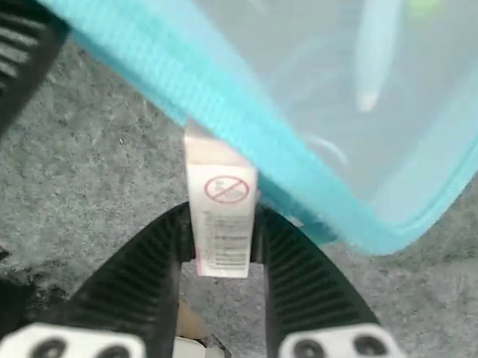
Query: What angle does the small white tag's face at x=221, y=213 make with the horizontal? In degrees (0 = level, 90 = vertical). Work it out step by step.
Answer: Normal (right, down, forward): (-0.05, 0.72, -0.70)
Up: (-0.06, 0.52, -0.85)
Result: 14°
